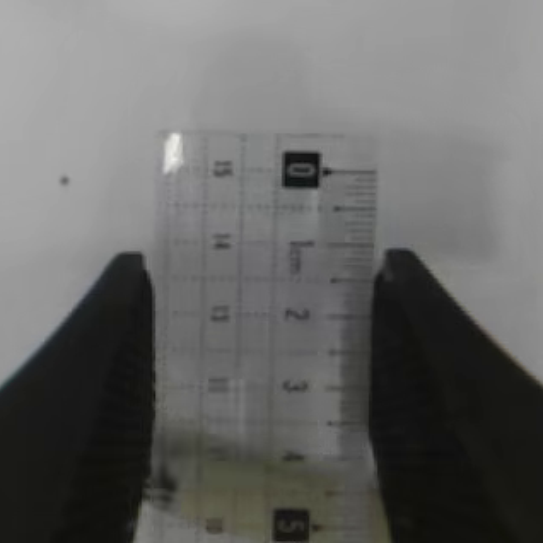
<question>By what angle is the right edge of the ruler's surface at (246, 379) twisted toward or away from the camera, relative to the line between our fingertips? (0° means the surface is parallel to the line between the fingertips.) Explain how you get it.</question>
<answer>Normal (right, down, forward): (-0.11, 0.19, -0.98)
Line between the fingertips: (1.00, -0.01, 0.03)
Result: 8 deg toward the camera</answer>
